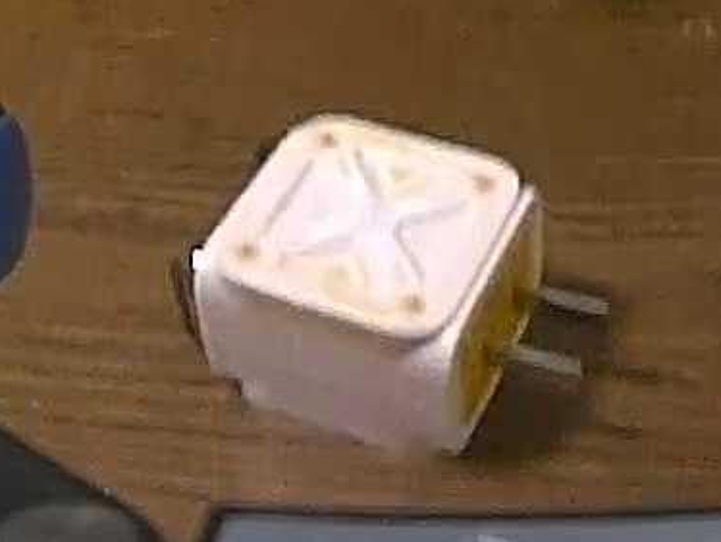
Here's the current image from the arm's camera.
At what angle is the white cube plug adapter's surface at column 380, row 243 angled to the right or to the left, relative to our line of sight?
left by 5°
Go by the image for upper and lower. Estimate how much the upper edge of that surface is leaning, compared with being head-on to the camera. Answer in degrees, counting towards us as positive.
-42
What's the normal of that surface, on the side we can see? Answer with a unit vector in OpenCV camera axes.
(-0.07, -0.65, -0.75)
